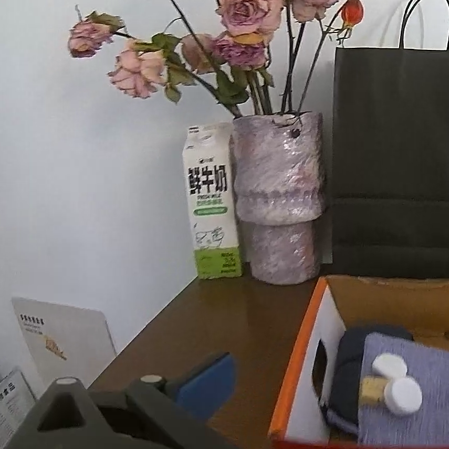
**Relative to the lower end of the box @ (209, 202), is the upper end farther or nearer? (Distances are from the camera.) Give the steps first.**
Ends: upper (206, 124); lower (217, 279)
Axis, lower to upper (right, down, forward): (-0.08, -0.97, -0.23)
Result: nearer

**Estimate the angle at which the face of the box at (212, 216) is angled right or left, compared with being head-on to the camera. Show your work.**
Normal (right, down, forward): (-0.18, 0.26, -0.95)
Result: 13 degrees left

